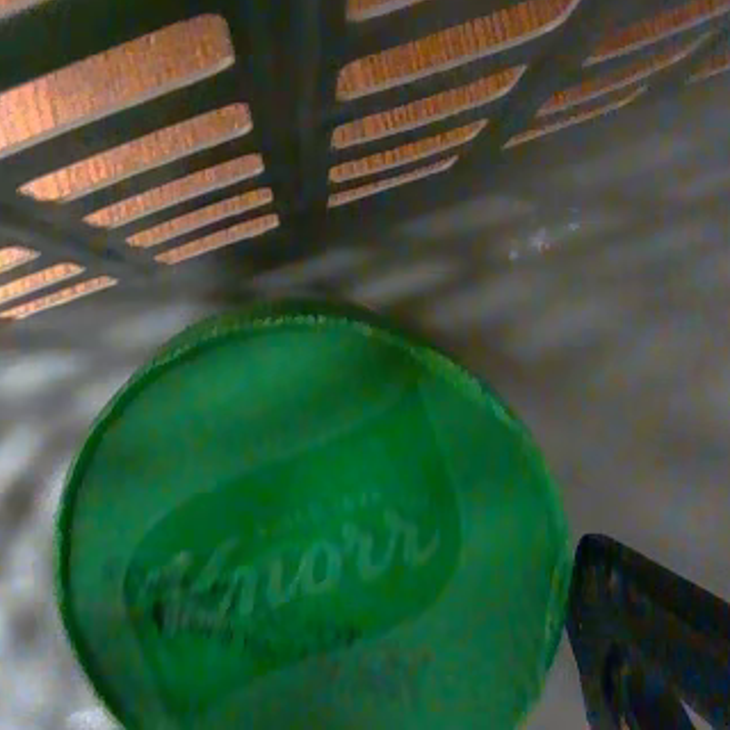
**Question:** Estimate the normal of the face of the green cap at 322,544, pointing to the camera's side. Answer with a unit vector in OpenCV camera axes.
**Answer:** (0.07, 0.08, -0.99)

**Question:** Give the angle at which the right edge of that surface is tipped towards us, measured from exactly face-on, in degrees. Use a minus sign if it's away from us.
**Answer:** 0

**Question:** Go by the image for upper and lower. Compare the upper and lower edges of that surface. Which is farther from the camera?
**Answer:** the lower edge

